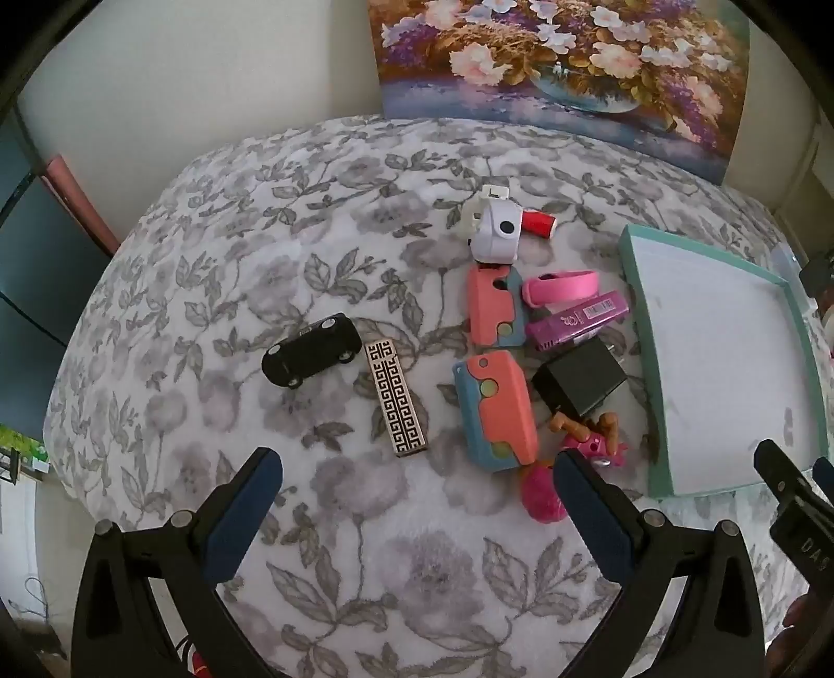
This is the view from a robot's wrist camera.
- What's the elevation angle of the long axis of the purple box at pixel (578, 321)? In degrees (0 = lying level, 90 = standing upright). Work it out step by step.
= Ends: left (529, 342); right (625, 299)
Axis, right to left (right, down, forward): (-0.93, 0.37, -0.05)
Up: (-0.11, -0.47, -0.88)
Result: 1°
